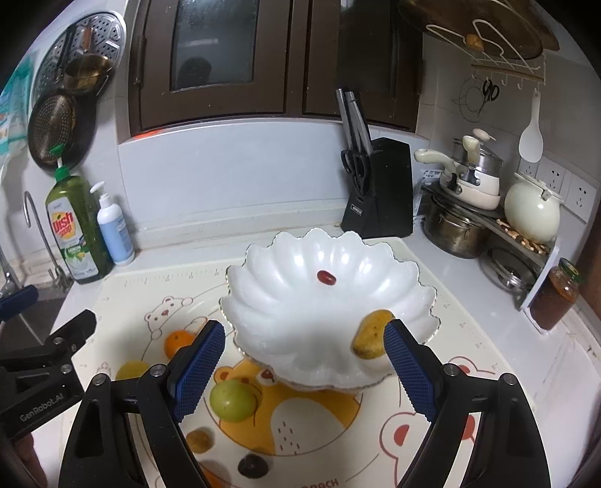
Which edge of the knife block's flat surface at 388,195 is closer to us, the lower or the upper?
Upper.
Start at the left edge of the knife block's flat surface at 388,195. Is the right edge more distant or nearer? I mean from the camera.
More distant.
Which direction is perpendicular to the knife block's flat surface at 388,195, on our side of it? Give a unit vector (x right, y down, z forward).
(0.32, 0.51, -0.80)
